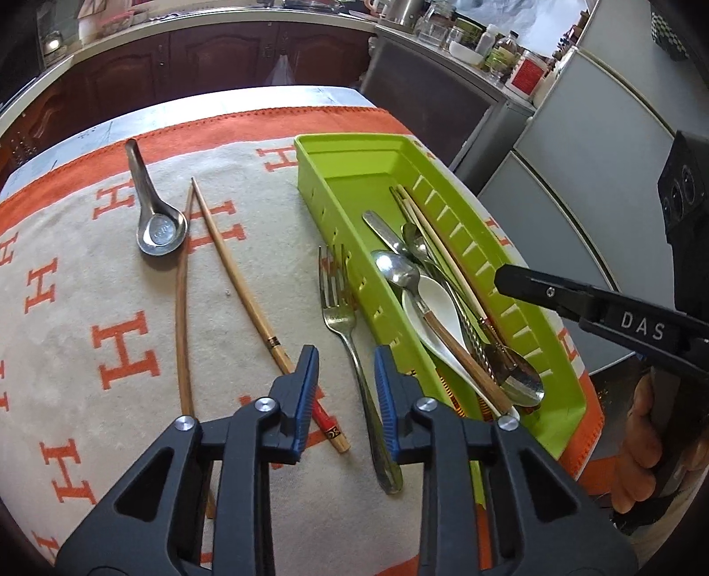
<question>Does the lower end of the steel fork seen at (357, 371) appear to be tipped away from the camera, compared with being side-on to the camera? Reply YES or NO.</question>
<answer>NO</answer>
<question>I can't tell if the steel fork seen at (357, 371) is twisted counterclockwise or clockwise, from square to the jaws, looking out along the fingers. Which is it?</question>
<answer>Counterclockwise.</answer>
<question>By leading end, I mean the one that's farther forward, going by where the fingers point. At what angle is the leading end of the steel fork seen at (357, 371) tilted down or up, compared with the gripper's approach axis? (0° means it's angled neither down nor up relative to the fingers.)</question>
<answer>46° up.</answer>
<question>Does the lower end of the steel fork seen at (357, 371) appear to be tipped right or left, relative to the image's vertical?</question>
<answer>Right.</answer>
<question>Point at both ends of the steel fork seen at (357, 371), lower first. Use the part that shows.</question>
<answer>(393, 494) and (323, 245)</answer>
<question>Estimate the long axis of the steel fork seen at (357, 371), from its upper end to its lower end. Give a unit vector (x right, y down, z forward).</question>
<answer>(0.27, 0.87, -0.42)</answer>
